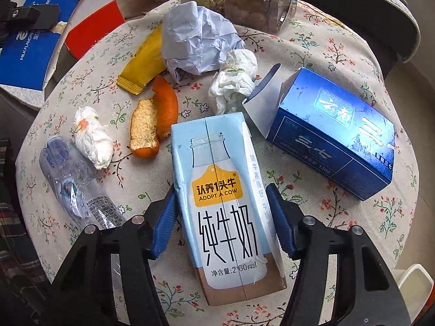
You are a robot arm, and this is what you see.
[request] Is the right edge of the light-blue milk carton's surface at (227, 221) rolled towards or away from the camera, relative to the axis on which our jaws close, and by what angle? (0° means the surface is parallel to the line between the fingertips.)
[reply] 2° towards.
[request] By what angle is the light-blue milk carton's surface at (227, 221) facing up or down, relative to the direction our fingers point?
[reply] 38° up.
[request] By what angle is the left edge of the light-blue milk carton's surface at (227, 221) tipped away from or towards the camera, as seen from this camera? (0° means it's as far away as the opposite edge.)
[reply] 1° away.
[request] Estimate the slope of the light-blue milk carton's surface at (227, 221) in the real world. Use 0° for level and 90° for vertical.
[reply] 2°.
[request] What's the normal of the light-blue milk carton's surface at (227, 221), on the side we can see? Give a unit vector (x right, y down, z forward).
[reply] [-0.08, -0.29, -0.96]
